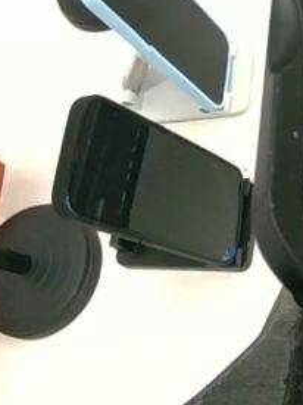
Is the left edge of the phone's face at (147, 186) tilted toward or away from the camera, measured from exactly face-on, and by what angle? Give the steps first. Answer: Normal (right, down, forward): x=0.70, y=-0.06, z=-0.71
Result: 45° toward
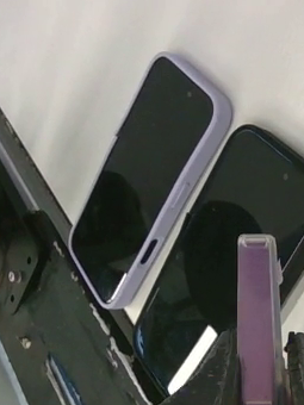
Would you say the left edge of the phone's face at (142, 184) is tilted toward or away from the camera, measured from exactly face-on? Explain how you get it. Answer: Normal (right, down, forward): x=-0.79, y=-0.14, z=-0.60
Result: Away
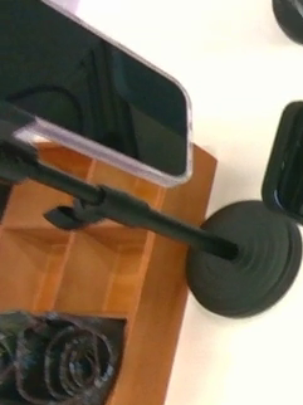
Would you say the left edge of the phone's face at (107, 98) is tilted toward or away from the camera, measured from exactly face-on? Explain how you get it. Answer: Normal (right, down, forward): x=0.62, y=-0.30, z=-0.73
Result: Toward
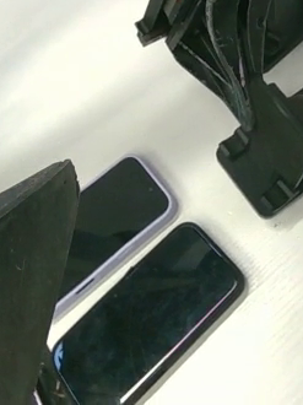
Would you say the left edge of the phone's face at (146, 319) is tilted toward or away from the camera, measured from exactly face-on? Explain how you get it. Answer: Normal (right, down, forward): x=-0.36, y=-0.35, z=-0.87
Result: Away
